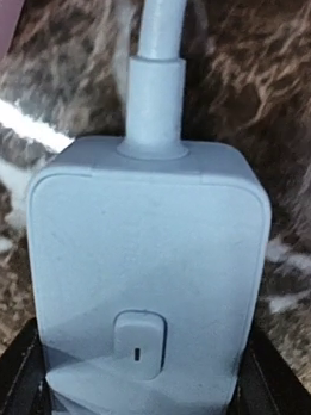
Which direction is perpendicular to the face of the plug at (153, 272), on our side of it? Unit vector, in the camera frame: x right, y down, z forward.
[-0.06, 0.38, -0.92]
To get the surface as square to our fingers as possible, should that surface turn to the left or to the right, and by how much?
Turn it right by 5 degrees
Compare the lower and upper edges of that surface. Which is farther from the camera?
Lower
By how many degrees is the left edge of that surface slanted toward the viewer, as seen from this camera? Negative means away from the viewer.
-4
